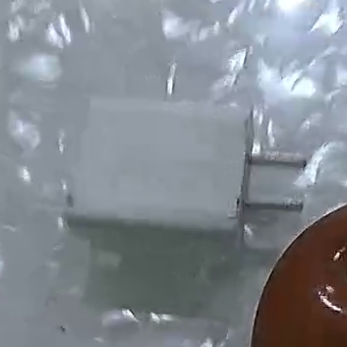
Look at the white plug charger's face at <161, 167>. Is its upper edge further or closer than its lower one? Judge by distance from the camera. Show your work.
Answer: Normal (right, down, forward): (-0.17, -0.44, -0.88)
Result: Further
